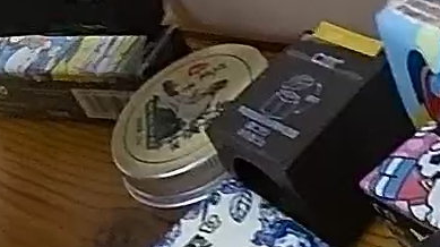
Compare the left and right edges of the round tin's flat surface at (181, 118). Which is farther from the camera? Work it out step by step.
Normal (right, down, forward): [-0.45, -0.71, -0.54]
Result: the left edge

